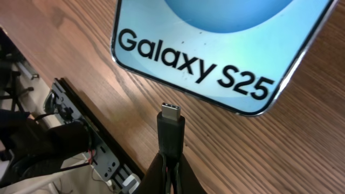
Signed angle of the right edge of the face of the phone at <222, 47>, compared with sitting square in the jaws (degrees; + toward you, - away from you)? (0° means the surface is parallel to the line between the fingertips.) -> 16
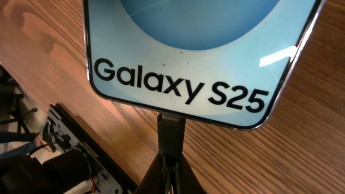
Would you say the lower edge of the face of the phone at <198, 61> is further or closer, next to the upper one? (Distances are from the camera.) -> further
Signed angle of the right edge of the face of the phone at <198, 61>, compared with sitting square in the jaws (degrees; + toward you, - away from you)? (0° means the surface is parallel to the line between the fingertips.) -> 11
